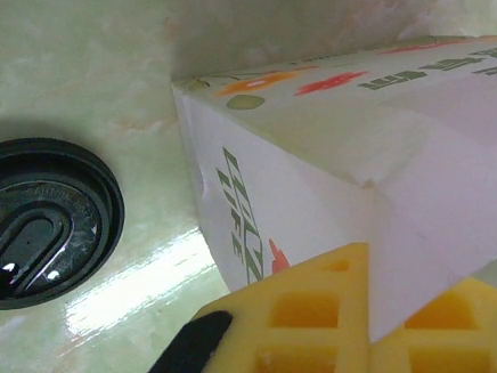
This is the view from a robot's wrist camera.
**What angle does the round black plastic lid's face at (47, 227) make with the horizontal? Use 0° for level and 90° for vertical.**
9 degrees

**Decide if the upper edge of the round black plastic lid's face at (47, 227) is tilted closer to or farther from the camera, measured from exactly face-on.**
Closer

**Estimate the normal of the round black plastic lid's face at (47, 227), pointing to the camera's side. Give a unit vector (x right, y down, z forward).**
x=0.43, y=0.27, z=-0.86

